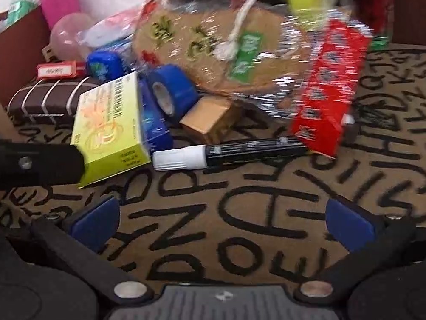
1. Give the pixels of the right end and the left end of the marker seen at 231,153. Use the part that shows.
309,142 and 152,162
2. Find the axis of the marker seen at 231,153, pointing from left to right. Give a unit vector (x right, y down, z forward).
[0.98, -0.12, -0.12]
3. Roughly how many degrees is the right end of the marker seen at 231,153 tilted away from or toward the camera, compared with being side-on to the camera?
4 degrees toward.
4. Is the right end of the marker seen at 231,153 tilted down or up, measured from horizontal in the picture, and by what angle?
7 degrees up.
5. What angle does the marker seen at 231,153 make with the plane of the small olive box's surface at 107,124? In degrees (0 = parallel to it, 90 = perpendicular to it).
6 degrees.
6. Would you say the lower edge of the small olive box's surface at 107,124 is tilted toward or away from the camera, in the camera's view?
Toward.
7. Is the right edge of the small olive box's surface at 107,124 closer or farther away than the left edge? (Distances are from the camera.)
Closer.
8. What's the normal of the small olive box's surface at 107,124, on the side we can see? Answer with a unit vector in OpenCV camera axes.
[-0.27, -0.66, -0.70]
